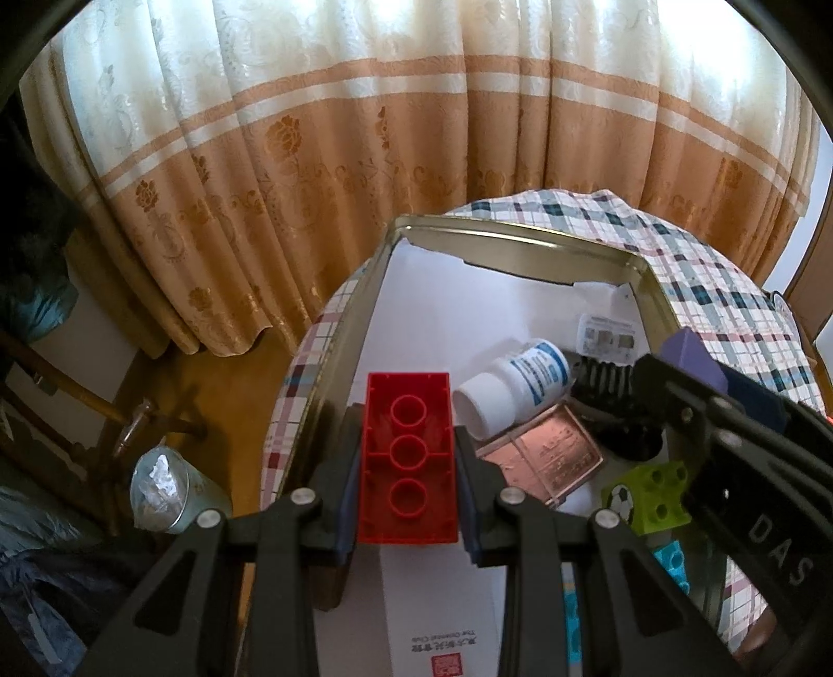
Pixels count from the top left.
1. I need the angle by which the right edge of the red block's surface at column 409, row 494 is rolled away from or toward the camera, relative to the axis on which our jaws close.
toward the camera by 1 deg
